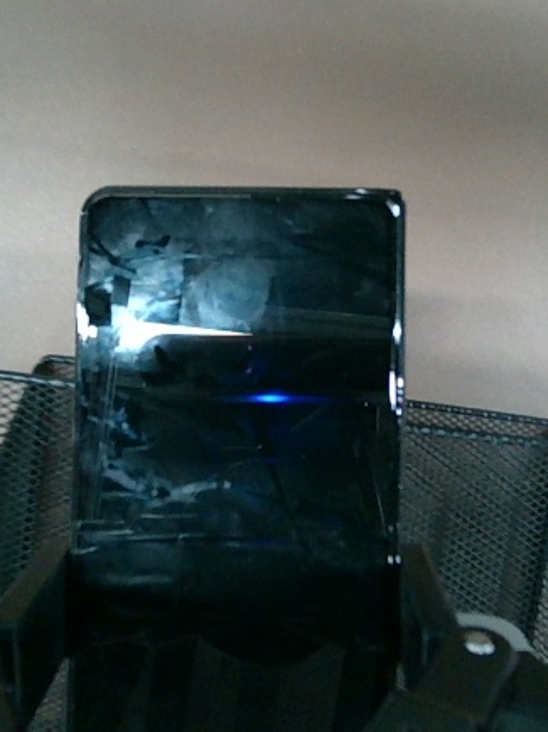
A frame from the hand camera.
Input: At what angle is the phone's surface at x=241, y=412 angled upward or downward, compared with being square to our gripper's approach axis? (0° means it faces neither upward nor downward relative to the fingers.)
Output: 7° upward
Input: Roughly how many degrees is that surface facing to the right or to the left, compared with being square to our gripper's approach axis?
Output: 4° to the left
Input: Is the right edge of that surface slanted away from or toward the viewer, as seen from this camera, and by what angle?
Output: 7° toward the viewer
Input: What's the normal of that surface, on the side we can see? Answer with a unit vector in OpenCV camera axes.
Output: x=-0.08, y=0.06, z=-1.00
